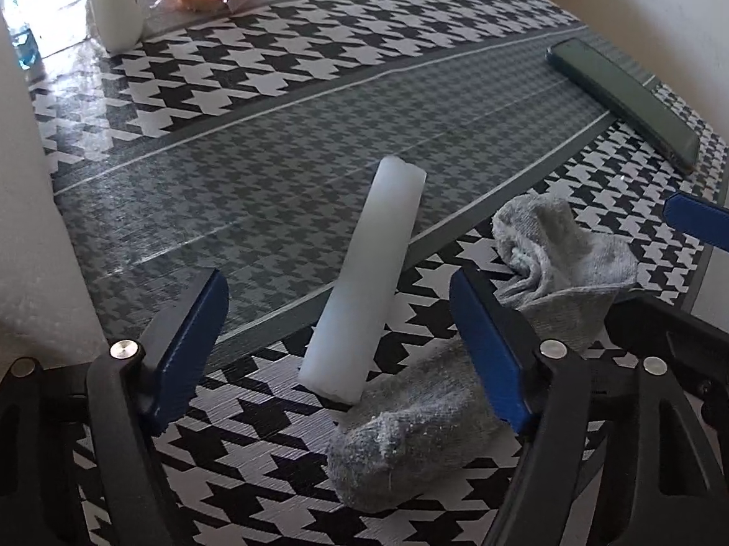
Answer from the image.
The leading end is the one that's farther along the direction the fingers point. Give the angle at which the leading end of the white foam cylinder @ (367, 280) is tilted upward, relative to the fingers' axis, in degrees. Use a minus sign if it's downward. 33
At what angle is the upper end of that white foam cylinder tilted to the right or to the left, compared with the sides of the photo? right by 18°
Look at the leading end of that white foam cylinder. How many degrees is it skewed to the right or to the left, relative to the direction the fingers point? right by 22°
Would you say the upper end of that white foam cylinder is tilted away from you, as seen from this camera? yep
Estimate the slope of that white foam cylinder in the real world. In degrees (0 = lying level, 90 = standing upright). 1°
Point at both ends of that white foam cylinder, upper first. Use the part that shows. (404, 159) and (326, 399)
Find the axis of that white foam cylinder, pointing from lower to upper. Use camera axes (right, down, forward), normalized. (0.27, -0.85, 0.44)
